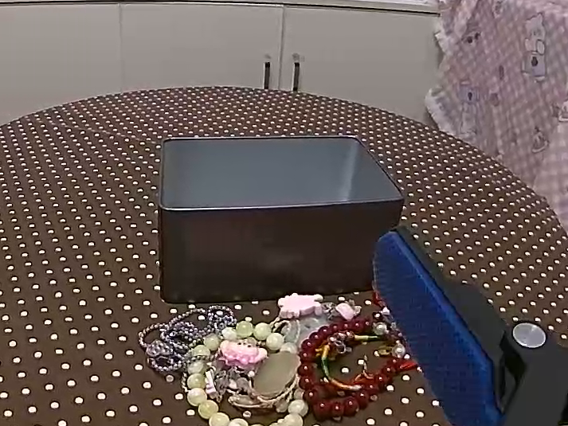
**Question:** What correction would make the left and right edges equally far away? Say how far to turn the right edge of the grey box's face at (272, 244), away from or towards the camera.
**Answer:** Turn it towards the camera by 13°

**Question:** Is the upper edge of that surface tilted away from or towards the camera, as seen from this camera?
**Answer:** Towards

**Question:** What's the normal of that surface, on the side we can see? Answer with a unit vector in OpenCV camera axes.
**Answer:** [0.21, 0.53, -0.82]

